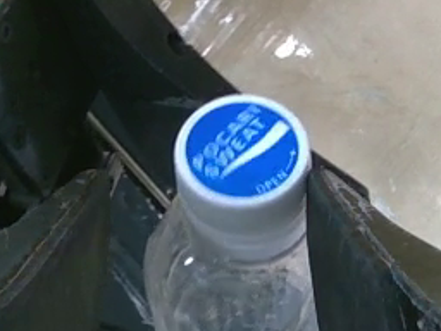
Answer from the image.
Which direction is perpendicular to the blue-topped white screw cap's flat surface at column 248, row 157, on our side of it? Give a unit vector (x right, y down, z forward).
(-0.10, -0.51, -0.85)
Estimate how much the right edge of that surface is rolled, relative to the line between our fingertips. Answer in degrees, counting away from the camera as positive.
-7
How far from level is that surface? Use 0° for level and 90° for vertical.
43°
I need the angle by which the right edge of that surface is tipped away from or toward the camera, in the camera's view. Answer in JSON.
{"direction": "toward", "degrees": 5}
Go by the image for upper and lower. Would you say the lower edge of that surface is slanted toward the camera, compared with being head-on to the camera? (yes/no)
yes
